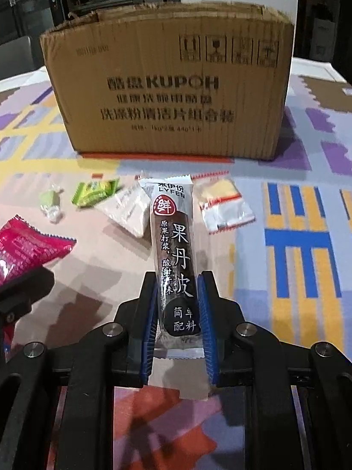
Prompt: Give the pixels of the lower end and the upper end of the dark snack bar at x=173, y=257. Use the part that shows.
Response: x=178, y=336 and x=169, y=177

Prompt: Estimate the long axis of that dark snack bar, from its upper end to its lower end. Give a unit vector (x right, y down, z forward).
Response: [0.05, 0.86, -0.50]

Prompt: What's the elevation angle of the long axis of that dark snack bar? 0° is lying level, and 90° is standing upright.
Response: 5°

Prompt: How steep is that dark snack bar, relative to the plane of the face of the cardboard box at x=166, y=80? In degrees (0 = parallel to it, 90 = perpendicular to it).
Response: 78°

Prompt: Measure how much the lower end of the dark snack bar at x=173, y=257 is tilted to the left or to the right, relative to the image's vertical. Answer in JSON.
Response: {"direction": "right", "degrees": 3}

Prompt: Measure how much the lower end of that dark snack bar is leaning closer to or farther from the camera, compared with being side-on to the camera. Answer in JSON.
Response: {"direction": "closer", "degrees": 28}

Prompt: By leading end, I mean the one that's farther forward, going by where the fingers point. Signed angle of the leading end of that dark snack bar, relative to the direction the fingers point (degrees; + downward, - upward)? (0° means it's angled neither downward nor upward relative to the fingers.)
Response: -39

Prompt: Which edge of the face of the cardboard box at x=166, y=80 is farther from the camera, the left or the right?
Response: The left edge

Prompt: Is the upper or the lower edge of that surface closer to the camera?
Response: The upper edge

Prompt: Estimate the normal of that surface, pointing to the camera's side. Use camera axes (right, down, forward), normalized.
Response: [-0.16, 0.83, -0.54]

